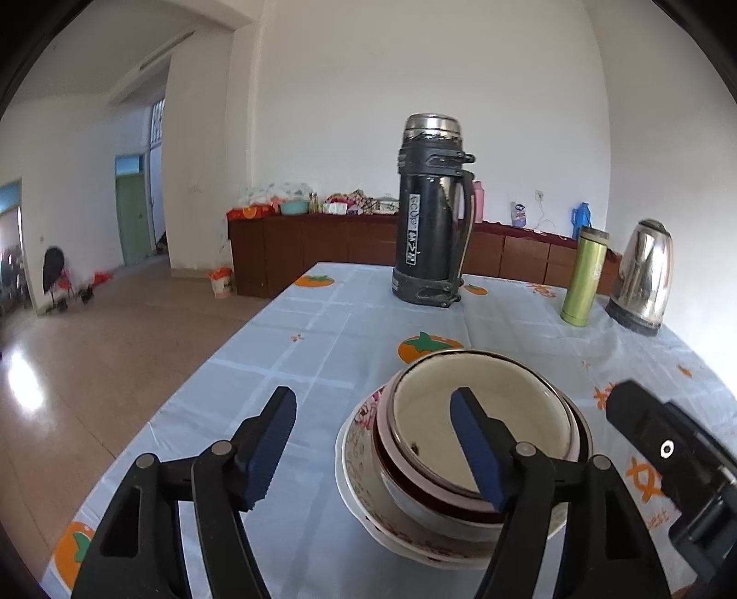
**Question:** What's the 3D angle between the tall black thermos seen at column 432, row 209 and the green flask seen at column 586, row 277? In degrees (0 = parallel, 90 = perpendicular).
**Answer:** 5°

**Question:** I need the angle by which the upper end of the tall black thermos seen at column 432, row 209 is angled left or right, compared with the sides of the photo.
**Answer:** 1° right

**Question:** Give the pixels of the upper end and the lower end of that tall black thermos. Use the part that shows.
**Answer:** column 432, row 113 and column 428, row 306

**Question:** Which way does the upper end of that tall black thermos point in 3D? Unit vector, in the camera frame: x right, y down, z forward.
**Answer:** (-0.02, -0.93, -0.36)

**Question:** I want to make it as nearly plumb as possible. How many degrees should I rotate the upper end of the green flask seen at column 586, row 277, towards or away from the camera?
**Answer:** turn it 3° towards the camera

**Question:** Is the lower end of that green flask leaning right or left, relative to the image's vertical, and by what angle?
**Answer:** 14° left

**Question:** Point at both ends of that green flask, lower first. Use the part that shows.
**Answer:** column 572, row 325 and column 596, row 229

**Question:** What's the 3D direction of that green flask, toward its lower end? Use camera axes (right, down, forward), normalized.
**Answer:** (-0.06, 0.93, 0.35)

